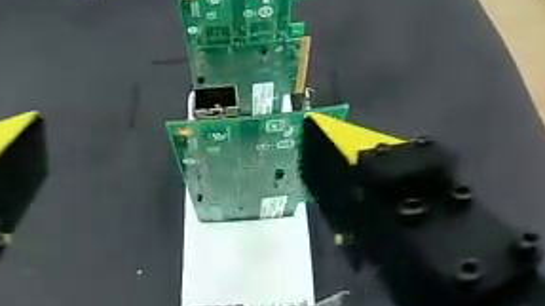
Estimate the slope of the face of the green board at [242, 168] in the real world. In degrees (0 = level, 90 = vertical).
89°
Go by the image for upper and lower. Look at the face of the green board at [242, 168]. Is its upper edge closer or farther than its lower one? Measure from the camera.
Closer
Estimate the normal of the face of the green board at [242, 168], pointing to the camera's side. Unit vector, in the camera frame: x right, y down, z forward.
(0.12, 0.89, -0.44)
